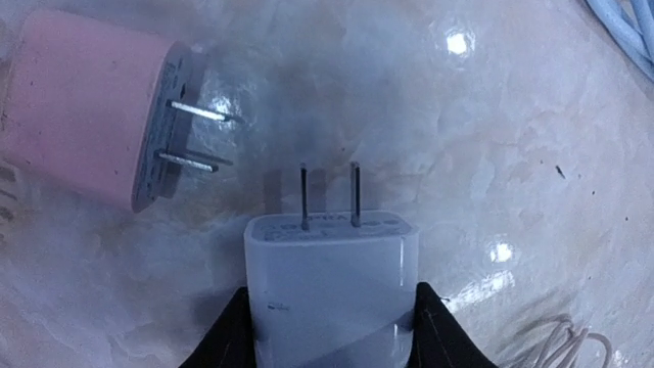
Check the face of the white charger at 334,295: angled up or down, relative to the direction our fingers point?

up

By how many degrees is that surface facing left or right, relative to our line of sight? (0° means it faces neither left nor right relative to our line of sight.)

right by 8°

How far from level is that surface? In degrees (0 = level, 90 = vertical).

4°

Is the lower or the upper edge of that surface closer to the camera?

upper

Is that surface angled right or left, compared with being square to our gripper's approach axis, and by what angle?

right by 8°

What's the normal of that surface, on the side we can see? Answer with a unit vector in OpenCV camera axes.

[0.11, 0.11, -0.99]

